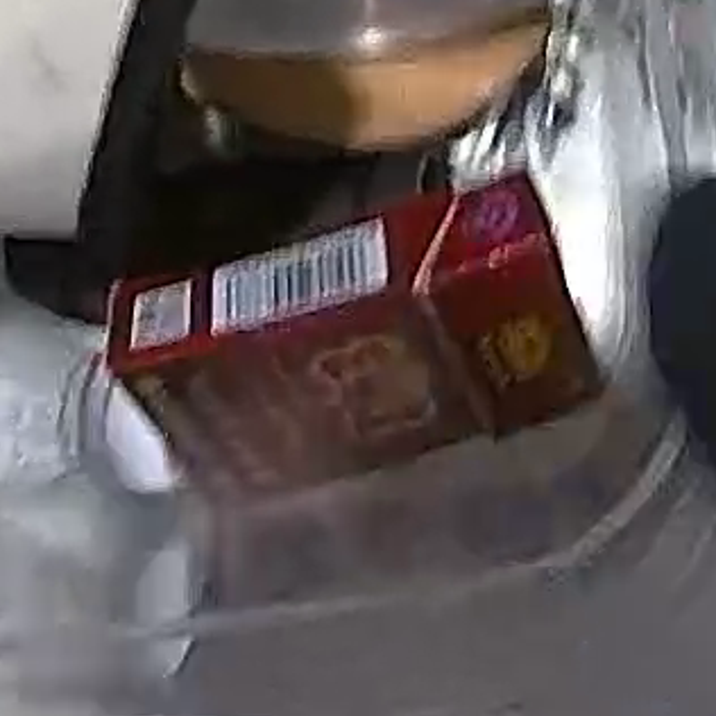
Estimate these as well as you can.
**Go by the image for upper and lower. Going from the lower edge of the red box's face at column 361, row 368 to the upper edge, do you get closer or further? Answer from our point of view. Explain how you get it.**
Normal (right, down, forward): [0.06, 0.80, -0.59]
Result: Closer.

